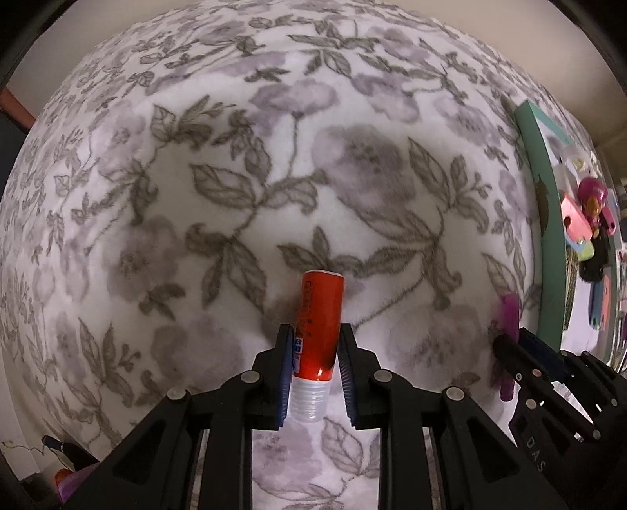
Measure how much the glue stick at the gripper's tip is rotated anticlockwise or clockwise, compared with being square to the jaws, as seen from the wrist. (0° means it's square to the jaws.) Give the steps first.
Ends: upper (324, 270); lower (305, 423)
Axis, lower to upper (right, down, forward): x=0.11, y=-0.99, z=0.13
Fingers: x=-0.02, y=-0.21, z=0.98
Result: 7 deg clockwise
